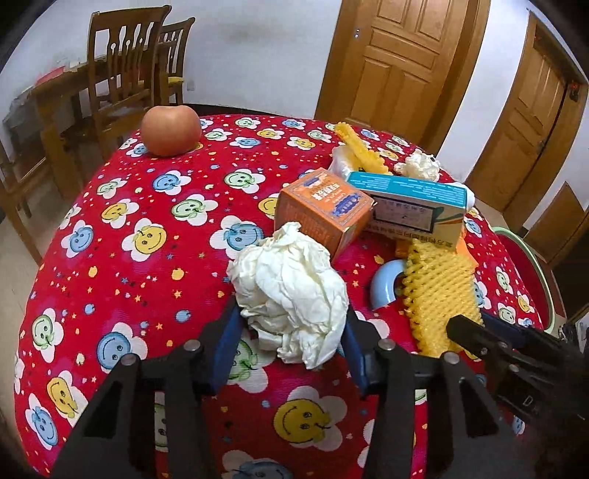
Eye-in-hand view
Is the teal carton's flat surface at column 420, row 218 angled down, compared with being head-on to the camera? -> yes
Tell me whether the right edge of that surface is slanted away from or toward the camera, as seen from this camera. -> toward the camera
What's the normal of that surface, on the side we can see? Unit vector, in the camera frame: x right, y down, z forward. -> [-0.50, 0.74, -0.46]
